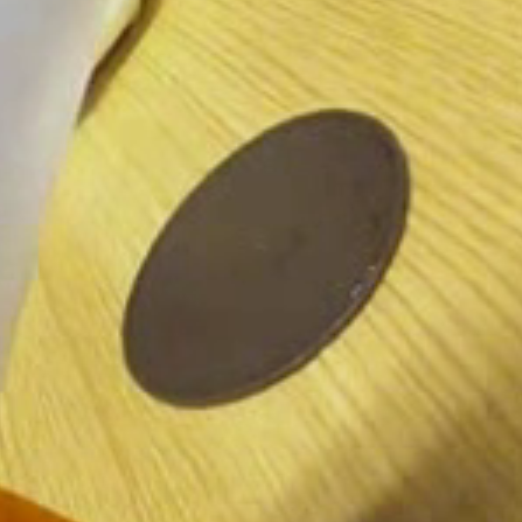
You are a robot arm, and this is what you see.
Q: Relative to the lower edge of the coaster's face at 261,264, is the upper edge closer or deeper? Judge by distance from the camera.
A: deeper
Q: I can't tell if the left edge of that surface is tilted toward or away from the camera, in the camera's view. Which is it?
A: away
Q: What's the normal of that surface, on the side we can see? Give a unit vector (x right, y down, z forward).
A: (-0.62, -0.47, -0.63)
